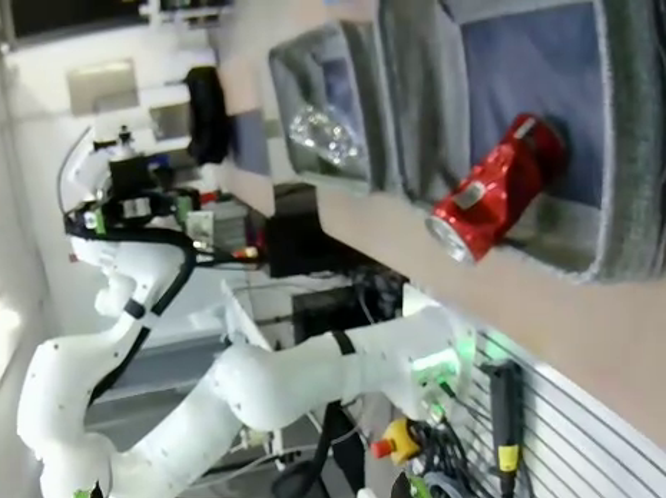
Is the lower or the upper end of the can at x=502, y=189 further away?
The upper end
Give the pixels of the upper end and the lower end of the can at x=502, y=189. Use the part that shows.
x=555, y=127 and x=447, y=251
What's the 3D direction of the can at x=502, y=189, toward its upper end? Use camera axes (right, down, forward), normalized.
x=0.69, y=-0.72, z=0.10
